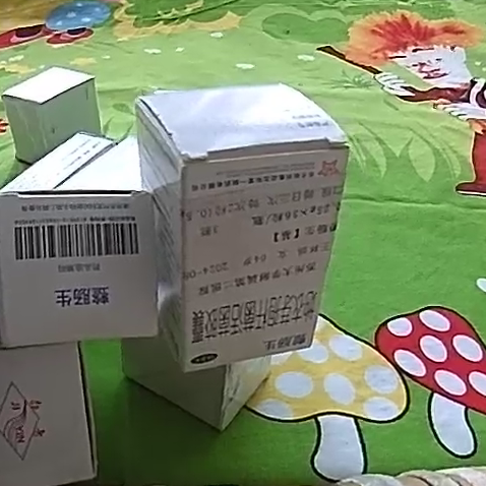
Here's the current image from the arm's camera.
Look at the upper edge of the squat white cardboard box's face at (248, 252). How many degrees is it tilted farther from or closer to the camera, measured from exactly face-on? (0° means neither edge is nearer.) 37 degrees closer
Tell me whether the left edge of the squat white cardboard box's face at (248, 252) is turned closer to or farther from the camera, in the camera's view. Closer
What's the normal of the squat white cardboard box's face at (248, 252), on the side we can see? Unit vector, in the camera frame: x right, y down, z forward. x=0.36, y=0.54, z=-0.76
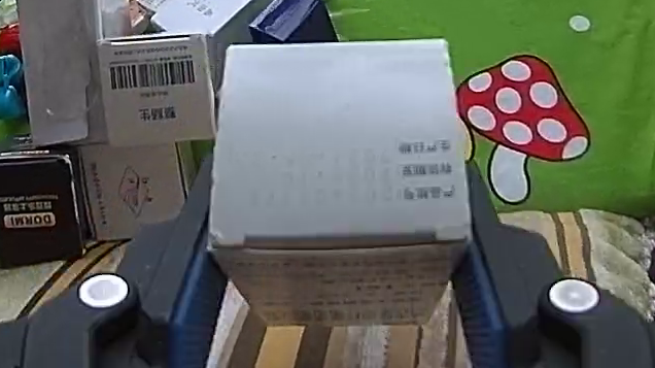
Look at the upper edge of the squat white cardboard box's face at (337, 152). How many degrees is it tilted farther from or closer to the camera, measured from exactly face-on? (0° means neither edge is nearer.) 26 degrees farther
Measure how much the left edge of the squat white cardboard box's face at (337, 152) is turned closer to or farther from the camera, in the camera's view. 5 degrees farther
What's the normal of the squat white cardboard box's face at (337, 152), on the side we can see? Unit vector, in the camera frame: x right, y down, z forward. x=-0.10, y=-0.39, z=-0.92
